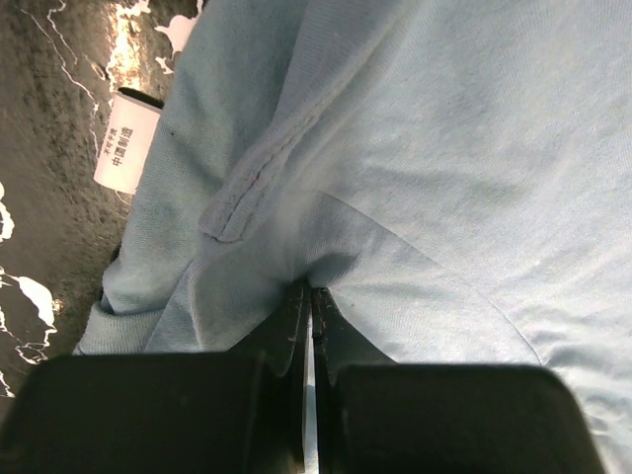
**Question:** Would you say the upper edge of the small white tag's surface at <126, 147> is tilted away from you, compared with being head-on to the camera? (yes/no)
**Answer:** No.

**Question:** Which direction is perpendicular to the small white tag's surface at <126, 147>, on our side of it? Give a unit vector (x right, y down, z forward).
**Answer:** (0.14, 0.63, -0.76)

